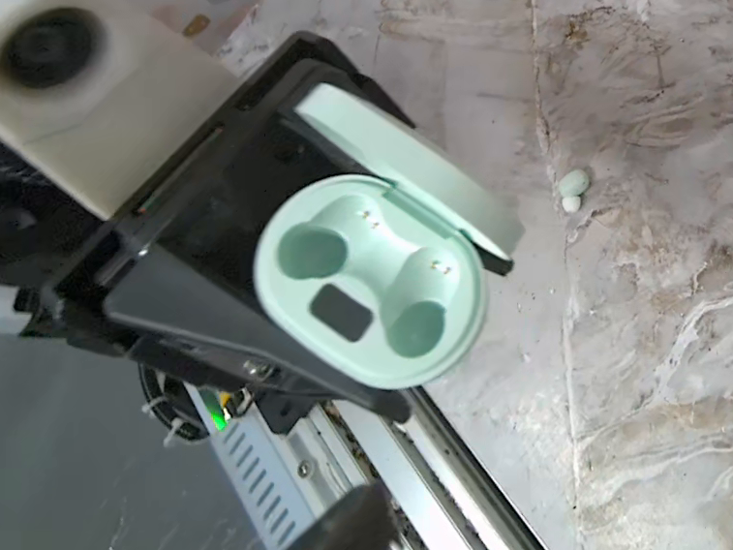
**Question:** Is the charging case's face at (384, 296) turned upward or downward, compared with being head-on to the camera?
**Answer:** Up.

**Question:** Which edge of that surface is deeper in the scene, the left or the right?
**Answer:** Left.

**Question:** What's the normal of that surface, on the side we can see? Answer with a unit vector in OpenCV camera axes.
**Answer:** x=-0.29, y=-0.25, z=-0.92

